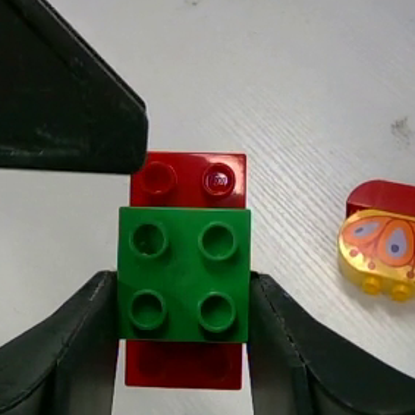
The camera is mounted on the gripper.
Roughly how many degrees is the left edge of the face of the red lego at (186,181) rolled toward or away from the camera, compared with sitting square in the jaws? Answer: Away by 1°
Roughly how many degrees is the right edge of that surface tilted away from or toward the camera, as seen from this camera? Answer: Toward by 2°
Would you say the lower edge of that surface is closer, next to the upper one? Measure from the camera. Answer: Yes
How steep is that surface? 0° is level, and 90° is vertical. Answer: 16°
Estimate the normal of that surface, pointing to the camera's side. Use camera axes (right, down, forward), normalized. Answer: [0.01, -0.19, -0.98]
